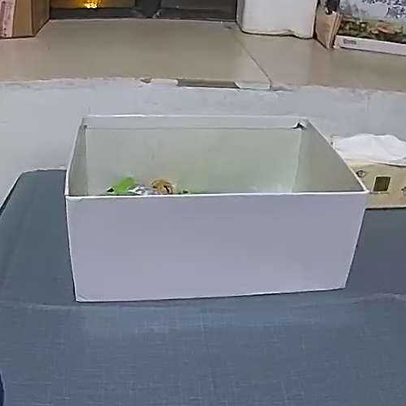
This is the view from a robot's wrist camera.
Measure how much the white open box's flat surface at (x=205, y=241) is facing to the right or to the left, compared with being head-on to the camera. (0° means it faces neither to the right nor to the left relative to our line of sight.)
10 degrees right
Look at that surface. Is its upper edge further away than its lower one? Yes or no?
No
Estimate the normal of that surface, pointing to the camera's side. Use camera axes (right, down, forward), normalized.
[0.14, 0.51, -0.85]
